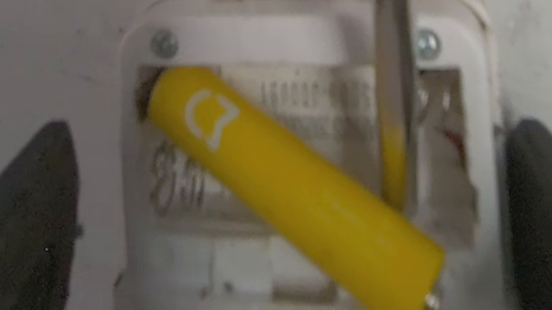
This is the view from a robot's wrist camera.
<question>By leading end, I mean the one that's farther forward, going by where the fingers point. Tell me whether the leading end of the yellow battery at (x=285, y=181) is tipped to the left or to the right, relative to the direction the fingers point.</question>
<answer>To the left.</answer>
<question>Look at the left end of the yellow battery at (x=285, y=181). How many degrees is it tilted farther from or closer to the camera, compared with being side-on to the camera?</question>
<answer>Farther from the camera by 7°.</answer>
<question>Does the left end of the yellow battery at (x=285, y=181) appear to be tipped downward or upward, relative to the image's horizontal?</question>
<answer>Upward.</answer>
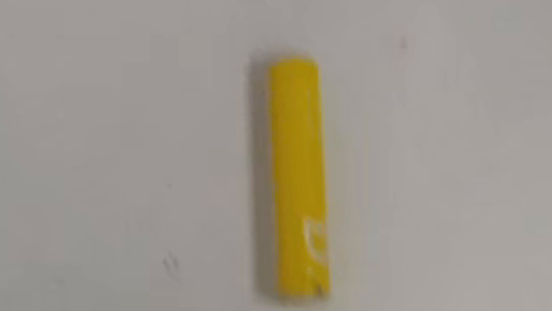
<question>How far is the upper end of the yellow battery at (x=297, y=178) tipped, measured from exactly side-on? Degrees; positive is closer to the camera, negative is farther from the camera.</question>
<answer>-16</answer>
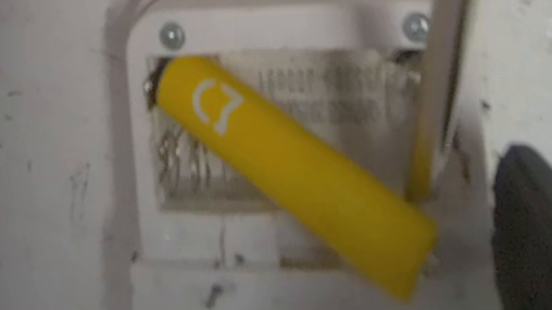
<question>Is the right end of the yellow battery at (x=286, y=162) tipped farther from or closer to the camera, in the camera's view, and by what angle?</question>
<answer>Farther from the camera by 3°.</answer>
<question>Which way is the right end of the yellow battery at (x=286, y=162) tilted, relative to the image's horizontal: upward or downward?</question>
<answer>Downward.</answer>
